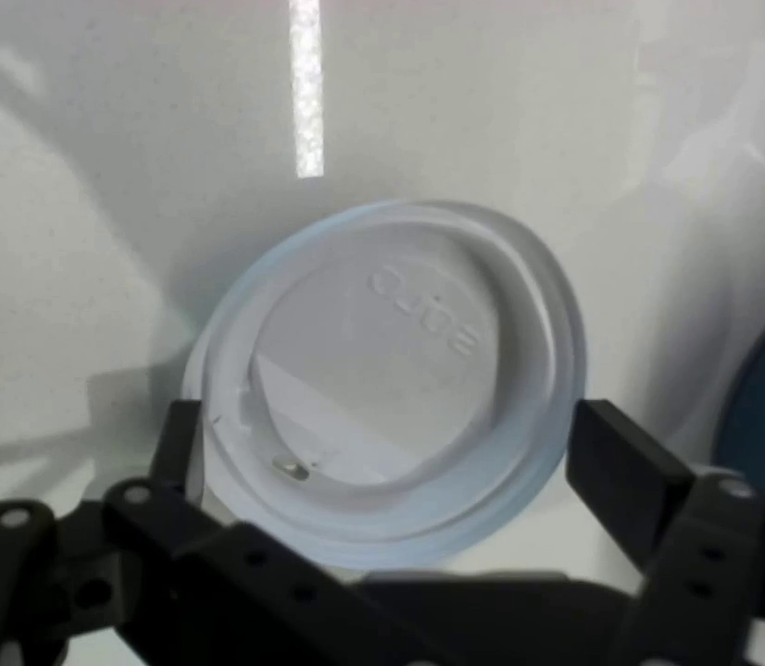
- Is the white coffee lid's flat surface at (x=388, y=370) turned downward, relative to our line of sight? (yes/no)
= Yes
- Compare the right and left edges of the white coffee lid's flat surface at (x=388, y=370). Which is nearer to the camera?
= The left edge
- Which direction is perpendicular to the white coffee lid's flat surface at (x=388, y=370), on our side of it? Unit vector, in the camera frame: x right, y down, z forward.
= x=0.42, y=0.29, z=-0.86
